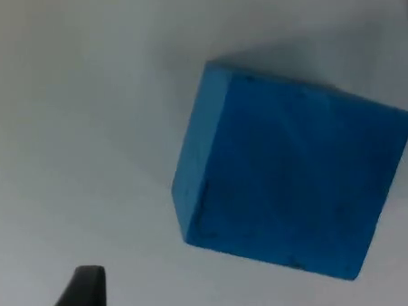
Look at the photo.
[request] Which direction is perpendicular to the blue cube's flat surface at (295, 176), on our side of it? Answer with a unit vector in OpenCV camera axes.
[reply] x=0.11, y=0.18, z=-0.98
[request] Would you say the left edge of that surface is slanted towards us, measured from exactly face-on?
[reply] yes
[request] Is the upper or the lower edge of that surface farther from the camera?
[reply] lower
